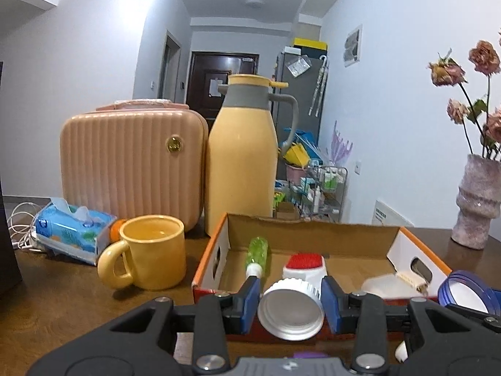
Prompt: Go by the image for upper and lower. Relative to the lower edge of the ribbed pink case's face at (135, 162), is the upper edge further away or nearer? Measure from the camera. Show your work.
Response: Normal (right, down, forward): (0.07, 0.24, -0.97)
Result: nearer

